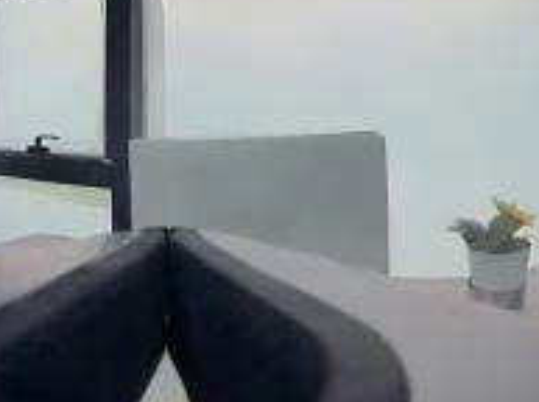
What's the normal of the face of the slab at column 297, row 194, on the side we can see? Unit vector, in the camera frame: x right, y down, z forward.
[-0.13, 0.22, -0.97]
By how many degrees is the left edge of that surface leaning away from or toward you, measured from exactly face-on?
away from me by 4°
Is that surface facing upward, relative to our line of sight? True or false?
false
